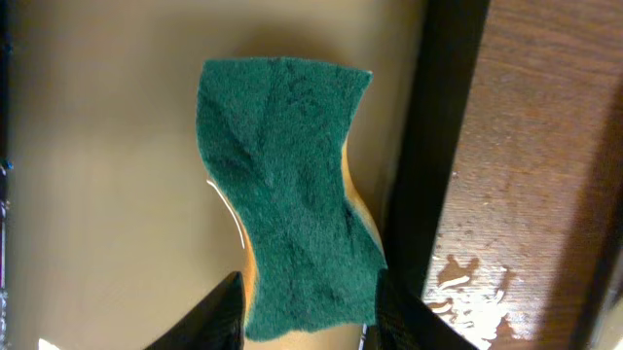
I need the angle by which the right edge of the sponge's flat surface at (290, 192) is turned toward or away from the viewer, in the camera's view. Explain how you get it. Normal (right, down, forward): [0.14, 0.15, -0.98]
Result: away by 4 degrees
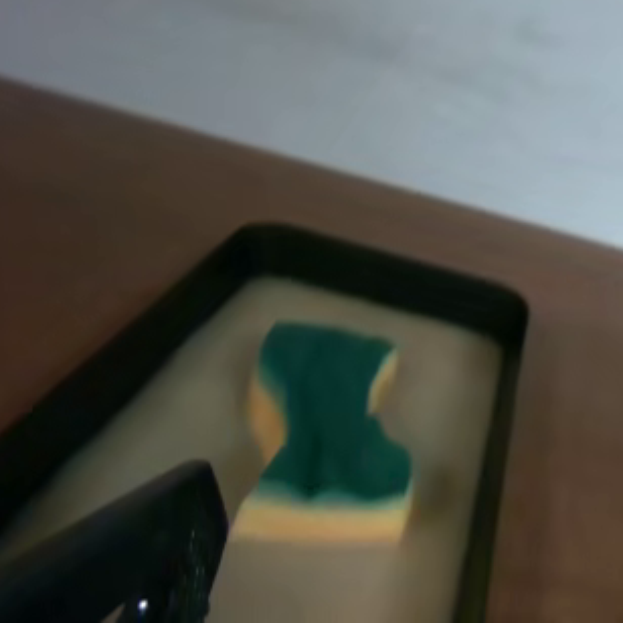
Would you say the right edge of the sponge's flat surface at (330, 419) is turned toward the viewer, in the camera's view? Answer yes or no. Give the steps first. Normal (right, down, forward): [0.11, -0.81, -0.58]
Result: no
